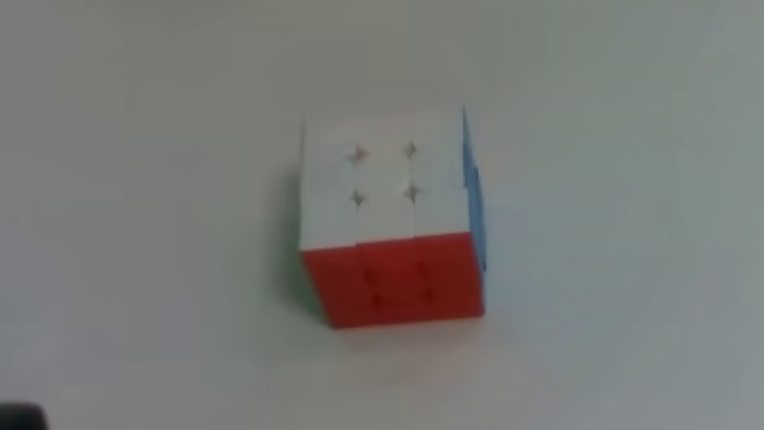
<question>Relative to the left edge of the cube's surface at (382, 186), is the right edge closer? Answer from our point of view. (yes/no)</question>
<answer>Yes</answer>
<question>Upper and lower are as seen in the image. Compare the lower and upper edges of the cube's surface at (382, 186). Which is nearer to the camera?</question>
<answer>The lower edge</answer>
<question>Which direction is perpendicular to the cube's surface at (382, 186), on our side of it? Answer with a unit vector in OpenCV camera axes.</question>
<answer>(-0.18, -0.58, -0.80)</answer>
